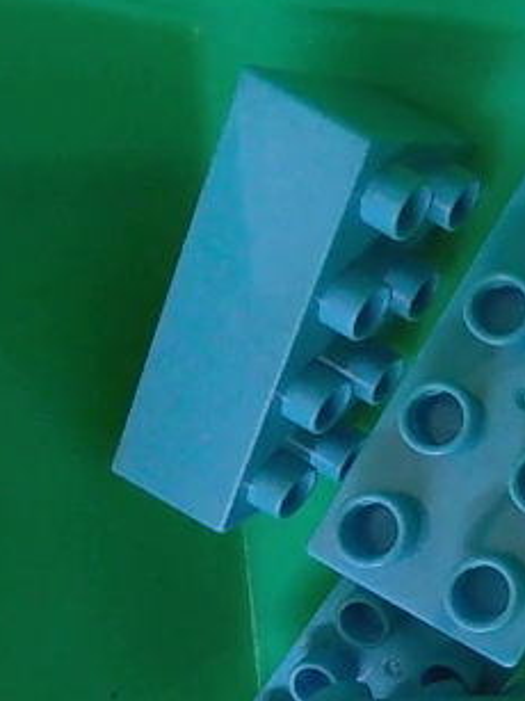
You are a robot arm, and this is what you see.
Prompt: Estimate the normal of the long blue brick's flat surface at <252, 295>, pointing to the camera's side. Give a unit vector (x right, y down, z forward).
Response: (-0.52, 0.18, -0.83)

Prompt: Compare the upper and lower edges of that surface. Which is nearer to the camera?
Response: The upper edge

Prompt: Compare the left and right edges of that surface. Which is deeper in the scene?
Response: The left edge

